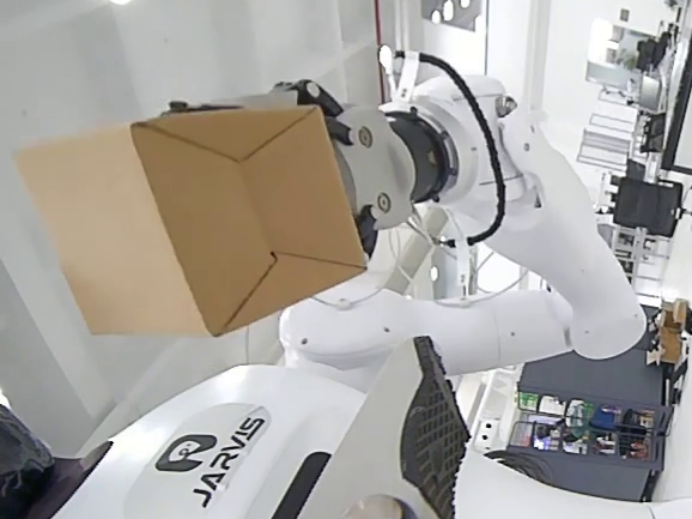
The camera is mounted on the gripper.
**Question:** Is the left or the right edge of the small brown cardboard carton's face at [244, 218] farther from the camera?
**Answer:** Right.

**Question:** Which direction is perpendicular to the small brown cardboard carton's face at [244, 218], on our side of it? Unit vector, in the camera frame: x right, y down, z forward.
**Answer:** [0.68, -0.02, -0.73]

